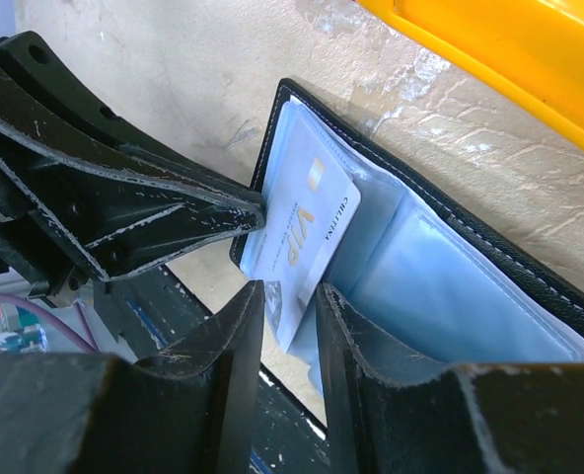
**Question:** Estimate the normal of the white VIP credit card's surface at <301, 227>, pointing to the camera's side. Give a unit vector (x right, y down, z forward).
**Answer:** (-0.90, -0.01, -0.44)

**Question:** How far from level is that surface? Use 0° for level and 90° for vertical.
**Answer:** 21 degrees

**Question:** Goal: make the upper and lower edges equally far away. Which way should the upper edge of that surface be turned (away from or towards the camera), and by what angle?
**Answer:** turn it towards the camera by 3 degrees

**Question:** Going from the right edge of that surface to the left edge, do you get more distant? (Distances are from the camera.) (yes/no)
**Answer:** yes

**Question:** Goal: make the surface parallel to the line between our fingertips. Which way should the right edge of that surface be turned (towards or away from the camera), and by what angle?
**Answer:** turn it away from the camera by 64 degrees

